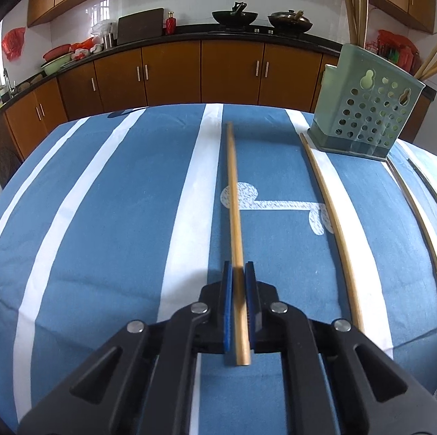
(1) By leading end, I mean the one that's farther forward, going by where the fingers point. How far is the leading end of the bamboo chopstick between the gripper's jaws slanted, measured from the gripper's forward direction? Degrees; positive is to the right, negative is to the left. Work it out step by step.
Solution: Ends: upper (230, 122); lower (243, 365)
Axis, lower to upper (right, down, forward): x=0.01, y=-0.77, z=0.64
Fingers: x=0.08, y=-0.26, z=0.96
Result: -3
